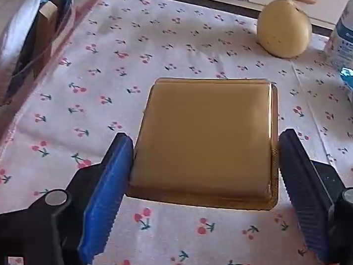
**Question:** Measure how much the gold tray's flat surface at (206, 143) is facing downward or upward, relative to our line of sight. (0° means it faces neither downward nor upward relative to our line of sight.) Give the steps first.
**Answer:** Normal (right, down, forward): [-0.21, -0.56, -0.80]
Result: 32 deg upward

